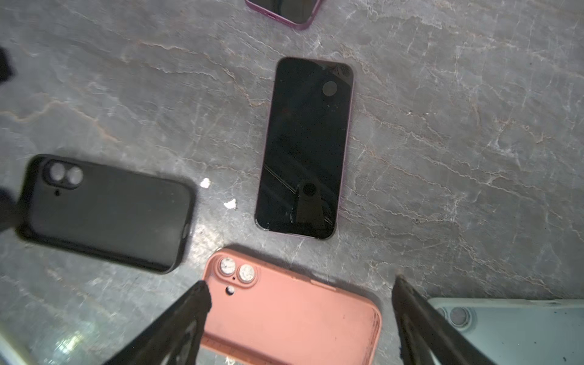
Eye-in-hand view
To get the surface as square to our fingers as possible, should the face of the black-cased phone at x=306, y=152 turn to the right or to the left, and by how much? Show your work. Normal (right, down, forward): [-0.08, -0.03, -1.00]
Fingers: [0.02, -0.48, 0.88]
Result: turn it 4 deg right
